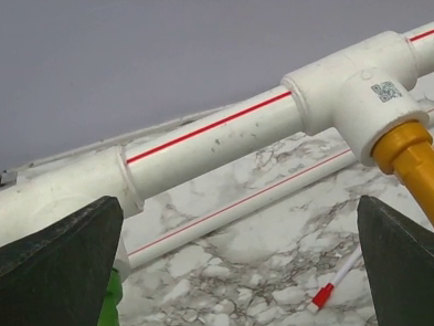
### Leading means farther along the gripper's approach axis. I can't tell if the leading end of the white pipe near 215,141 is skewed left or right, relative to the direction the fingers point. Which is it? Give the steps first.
Ends: right 295,103; left 133,181
Axis, left to right (right, down, forward): x=0.90, y=-0.44, z=0.08
Fingers: x=0.06, y=-0.78, z=0.62
Result: right

